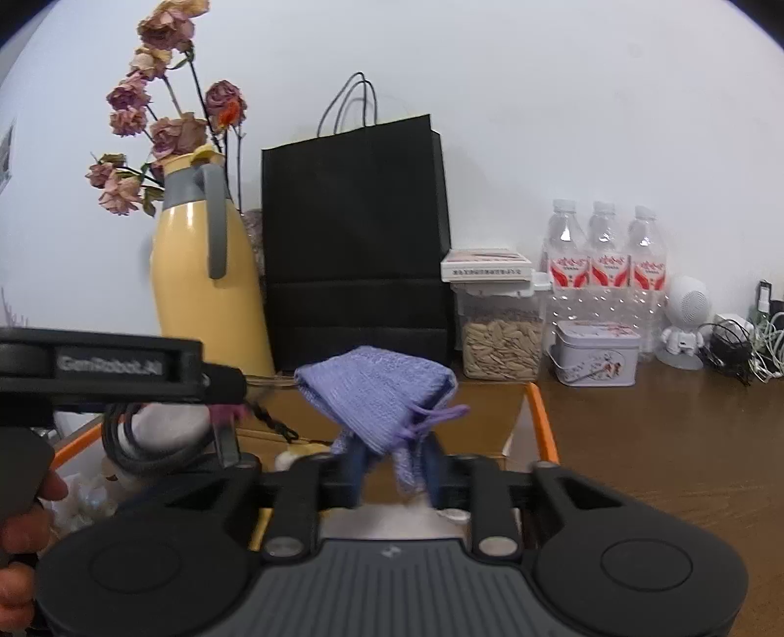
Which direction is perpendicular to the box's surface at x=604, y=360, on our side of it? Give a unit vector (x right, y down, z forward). (-0.17, 0.16, -0.97)
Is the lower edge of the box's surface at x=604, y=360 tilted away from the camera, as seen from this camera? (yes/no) yes
